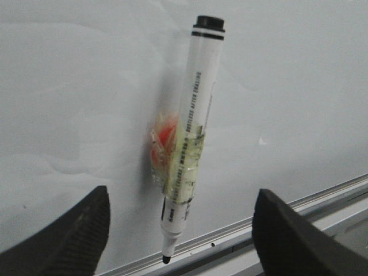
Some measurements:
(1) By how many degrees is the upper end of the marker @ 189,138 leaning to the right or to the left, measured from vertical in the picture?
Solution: 11 degrees right
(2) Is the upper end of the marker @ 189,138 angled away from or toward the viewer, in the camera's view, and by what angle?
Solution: 20 degrees toward
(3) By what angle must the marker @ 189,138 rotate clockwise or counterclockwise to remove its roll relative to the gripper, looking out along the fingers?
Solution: turn it 8 degrees CCW
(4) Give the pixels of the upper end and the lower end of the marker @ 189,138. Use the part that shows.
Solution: 212,17 and 165,263
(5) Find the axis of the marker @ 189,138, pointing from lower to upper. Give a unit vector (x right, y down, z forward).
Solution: (0.17, -0.94, -0.30)
